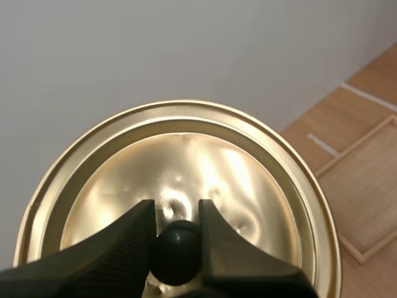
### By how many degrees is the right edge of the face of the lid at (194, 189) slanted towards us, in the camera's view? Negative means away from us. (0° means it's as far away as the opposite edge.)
3

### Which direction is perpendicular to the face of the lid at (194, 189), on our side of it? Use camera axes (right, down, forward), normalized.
(-0.04, -0.20, -0.98)

